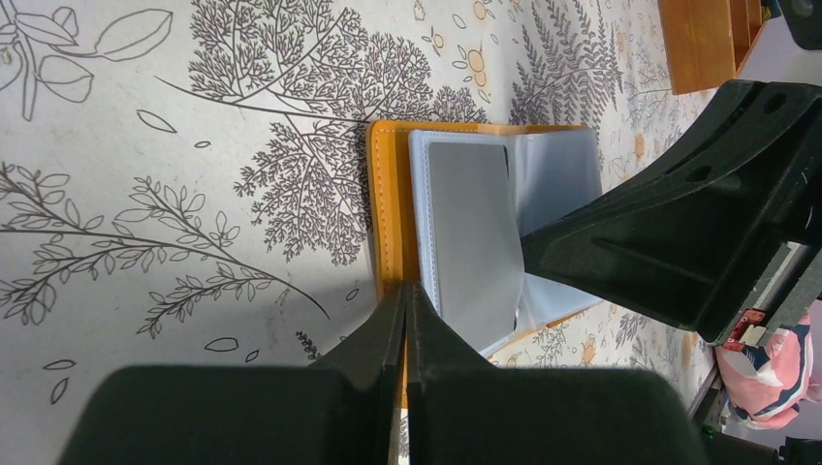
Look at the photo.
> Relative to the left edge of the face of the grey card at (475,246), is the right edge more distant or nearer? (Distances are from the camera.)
More distant.
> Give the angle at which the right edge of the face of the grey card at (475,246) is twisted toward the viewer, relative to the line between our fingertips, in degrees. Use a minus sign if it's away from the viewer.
-42
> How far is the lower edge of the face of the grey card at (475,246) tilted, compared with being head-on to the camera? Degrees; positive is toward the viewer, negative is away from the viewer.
-5
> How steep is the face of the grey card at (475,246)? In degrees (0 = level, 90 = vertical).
2°.
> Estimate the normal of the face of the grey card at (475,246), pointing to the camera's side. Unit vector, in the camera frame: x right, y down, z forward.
(0.67, 0.03, -0.75)
